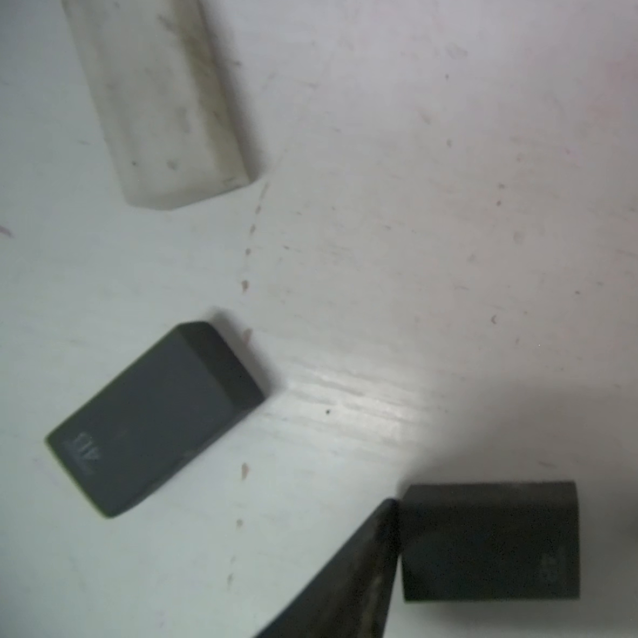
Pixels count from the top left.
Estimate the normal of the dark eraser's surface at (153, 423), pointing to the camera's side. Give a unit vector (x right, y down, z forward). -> [-0.50, 0.09, -0.86]
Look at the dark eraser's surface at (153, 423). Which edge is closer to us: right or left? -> The right edge.
